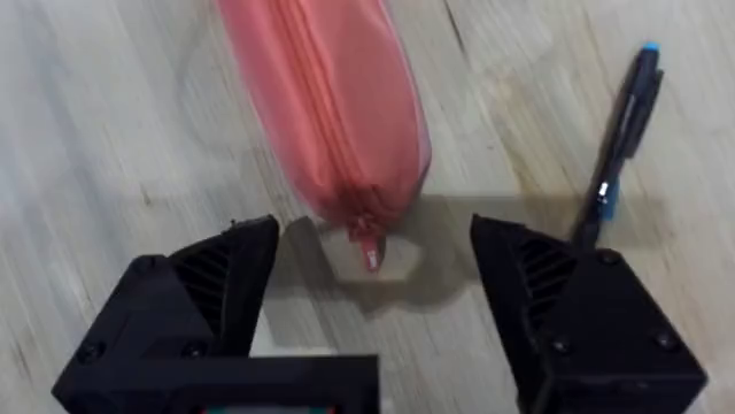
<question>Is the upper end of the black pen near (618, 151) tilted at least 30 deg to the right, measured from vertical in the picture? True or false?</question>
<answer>False.</answer>
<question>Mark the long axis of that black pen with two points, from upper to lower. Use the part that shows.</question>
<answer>(657, 43) and (583, 248)</answer>
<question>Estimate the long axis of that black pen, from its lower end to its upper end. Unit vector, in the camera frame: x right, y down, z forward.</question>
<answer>(0.29, -0.95, -0.12)</answer>
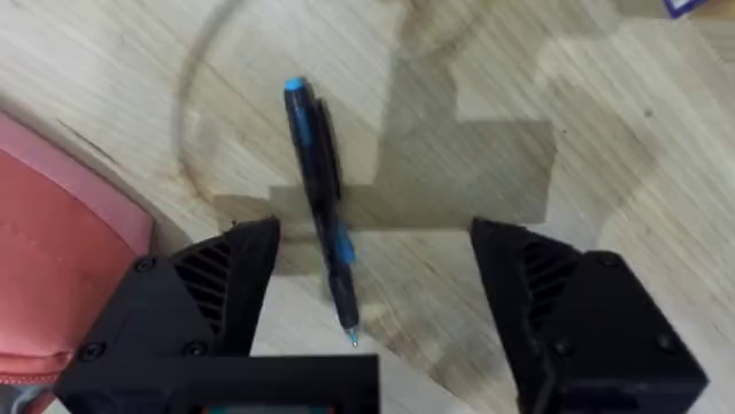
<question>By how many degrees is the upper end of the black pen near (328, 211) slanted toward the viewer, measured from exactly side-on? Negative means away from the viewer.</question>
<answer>30</answer>
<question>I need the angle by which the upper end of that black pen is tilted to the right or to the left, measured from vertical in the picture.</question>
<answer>11 deg left.</answer>
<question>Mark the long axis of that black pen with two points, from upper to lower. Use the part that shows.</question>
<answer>(301, 77) and (354, 346)</answer>
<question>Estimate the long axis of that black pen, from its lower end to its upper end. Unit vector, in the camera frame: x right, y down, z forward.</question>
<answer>(-0.13, -0.88, -0.46)</answer>
